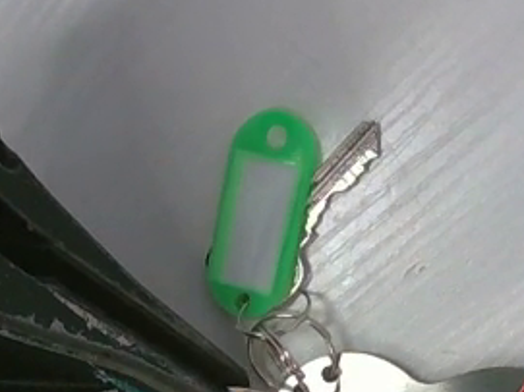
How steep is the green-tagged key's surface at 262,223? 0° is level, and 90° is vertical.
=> 3°
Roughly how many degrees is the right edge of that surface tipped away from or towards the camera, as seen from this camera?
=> 20° towards the camera
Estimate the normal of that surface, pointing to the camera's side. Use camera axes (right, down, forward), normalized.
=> [-0.33, -0.11, -0.94]
